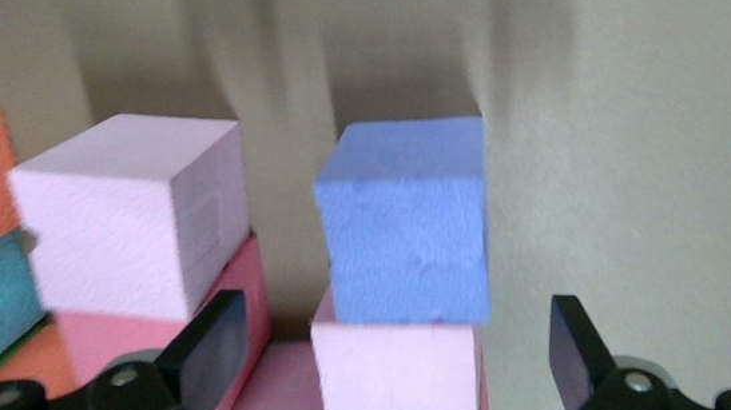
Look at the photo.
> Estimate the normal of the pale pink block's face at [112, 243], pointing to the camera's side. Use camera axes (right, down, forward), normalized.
(-0.18, 0.46, -0.87)
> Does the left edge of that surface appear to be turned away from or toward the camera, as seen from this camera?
away
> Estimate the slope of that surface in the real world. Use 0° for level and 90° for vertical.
1°
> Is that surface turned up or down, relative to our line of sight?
down
